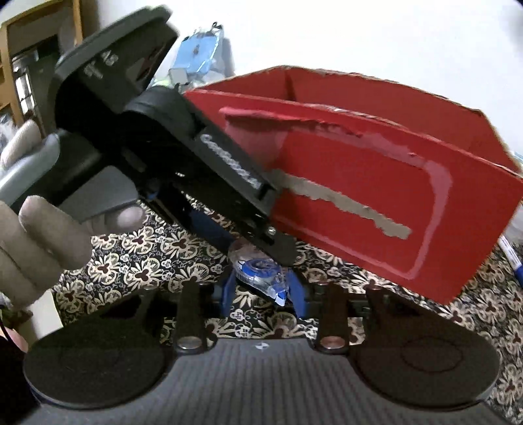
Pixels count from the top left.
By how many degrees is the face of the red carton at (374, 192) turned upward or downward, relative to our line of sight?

33° downward

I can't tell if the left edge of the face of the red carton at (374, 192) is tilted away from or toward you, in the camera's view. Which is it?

away from me

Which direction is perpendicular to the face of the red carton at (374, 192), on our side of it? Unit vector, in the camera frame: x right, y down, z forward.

x=-0.61, y=0.57, z=-0.55

